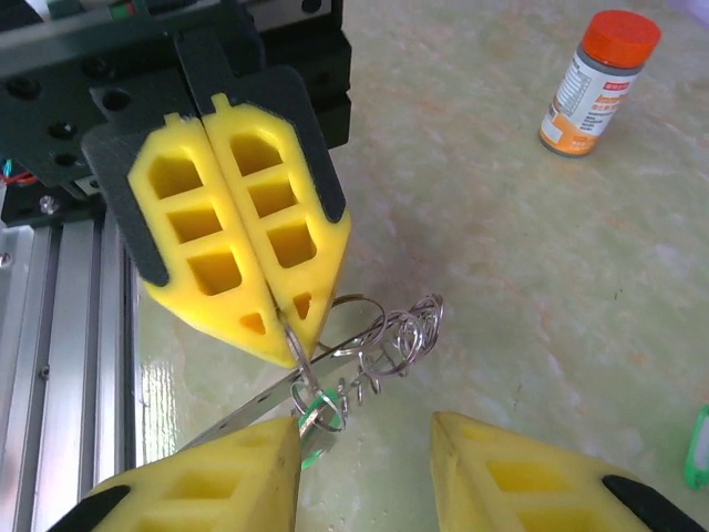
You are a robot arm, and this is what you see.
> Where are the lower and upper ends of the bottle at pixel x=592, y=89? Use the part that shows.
x=558, y=153 and x=634, y=13
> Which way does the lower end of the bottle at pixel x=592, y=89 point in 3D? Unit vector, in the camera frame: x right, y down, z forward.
x=-0.05, y=0.59, z=0.80
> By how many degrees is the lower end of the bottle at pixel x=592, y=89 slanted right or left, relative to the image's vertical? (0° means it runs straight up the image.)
Left by 28 deg
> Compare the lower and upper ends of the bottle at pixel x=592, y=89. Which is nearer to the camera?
The upper end
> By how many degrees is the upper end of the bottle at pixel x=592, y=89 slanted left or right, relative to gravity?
0 deg
